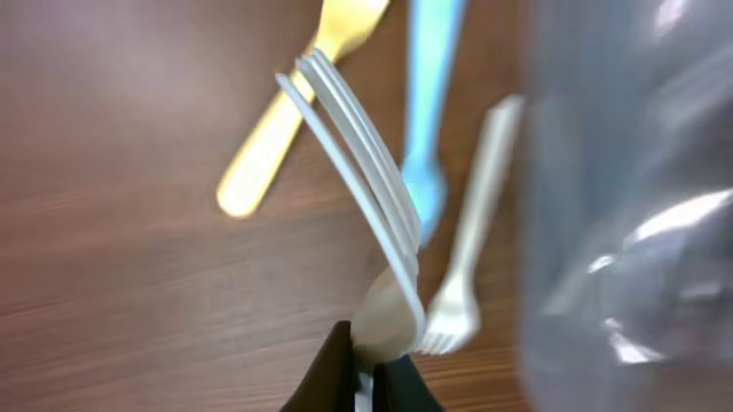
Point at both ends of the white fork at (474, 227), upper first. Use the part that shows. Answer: (507, 93) and (441, 360)
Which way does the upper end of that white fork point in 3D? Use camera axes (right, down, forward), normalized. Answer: (0.11, -0.91, -0.39)
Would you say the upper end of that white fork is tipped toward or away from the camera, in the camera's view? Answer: Toward
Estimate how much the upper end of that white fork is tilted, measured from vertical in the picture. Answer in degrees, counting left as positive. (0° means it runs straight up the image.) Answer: -14
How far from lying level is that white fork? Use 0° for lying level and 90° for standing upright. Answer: 0 deg
